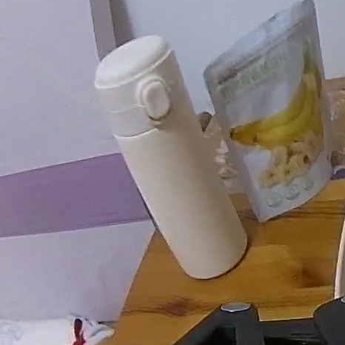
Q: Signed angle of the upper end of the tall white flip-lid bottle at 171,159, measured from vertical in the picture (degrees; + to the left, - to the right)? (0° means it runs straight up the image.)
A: 23
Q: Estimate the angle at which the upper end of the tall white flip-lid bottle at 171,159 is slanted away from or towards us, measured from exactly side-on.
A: 30 deg towards
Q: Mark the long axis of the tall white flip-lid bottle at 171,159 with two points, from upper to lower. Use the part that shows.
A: 130,41 and 225,271
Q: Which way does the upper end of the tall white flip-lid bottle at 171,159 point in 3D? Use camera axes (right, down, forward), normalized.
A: x=-0.38, y=-0.78, z=-0.50
